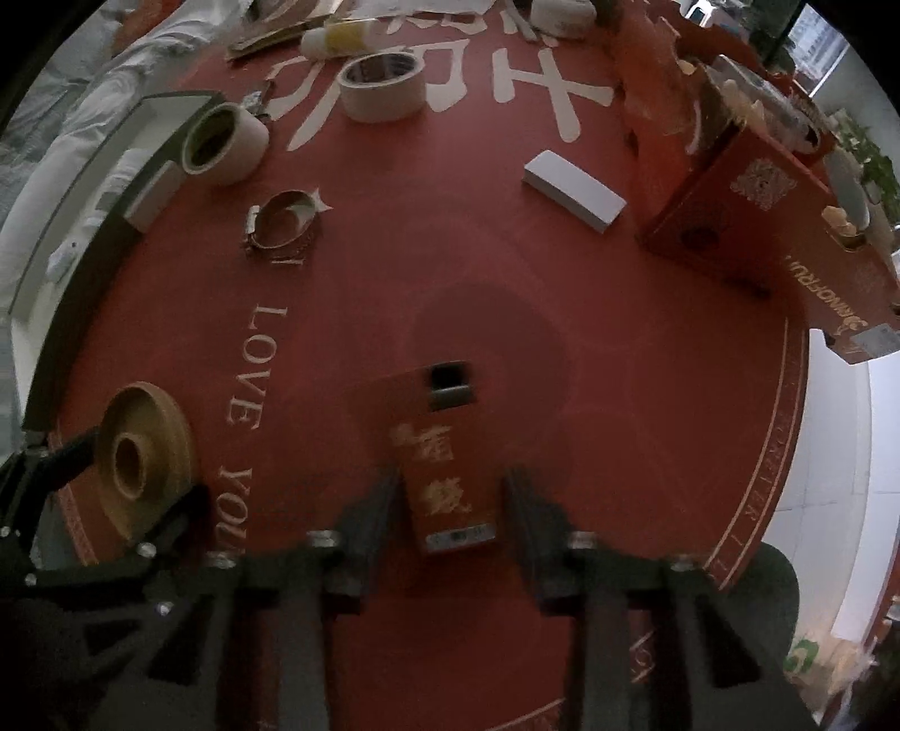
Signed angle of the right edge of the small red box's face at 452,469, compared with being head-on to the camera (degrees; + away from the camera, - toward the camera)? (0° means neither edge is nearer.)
2
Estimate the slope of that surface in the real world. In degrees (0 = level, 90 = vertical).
3°
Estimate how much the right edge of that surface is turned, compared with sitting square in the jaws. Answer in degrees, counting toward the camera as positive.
-2
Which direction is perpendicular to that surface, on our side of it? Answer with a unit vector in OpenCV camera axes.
(0.03, -0.18, -0.98)
